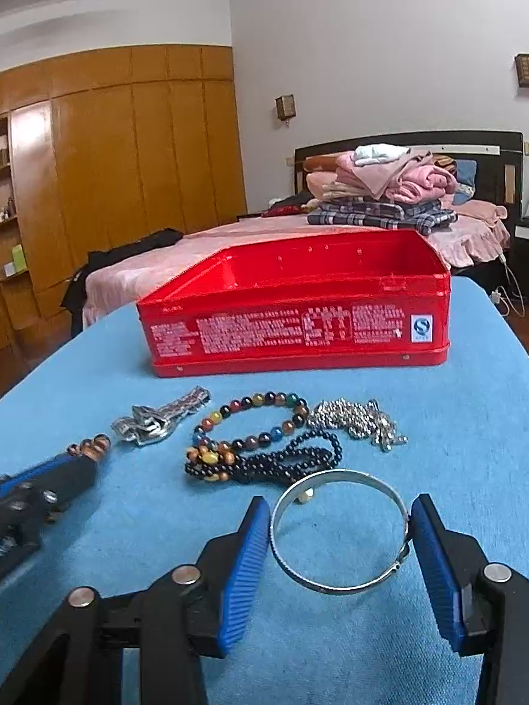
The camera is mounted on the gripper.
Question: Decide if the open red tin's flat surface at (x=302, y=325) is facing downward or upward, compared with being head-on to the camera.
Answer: Down

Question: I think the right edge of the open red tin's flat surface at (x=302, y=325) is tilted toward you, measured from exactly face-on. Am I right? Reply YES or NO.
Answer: YES

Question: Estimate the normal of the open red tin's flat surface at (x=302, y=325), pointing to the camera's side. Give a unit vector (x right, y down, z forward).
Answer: (-0.25, 0.43, -0.87)

